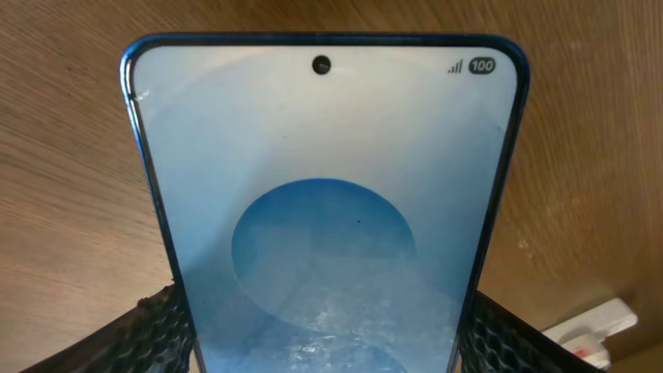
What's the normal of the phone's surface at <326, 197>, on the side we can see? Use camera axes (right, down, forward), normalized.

(-0.02, 0.46, -0.89)

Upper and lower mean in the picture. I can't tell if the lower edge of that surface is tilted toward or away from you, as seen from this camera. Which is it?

Away.

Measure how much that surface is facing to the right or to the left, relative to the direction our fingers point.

Left by 1 deg.

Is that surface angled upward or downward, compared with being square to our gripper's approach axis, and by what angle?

Down by 2 deg.

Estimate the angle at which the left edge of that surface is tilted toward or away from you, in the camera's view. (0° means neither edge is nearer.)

Away by 2 deg.

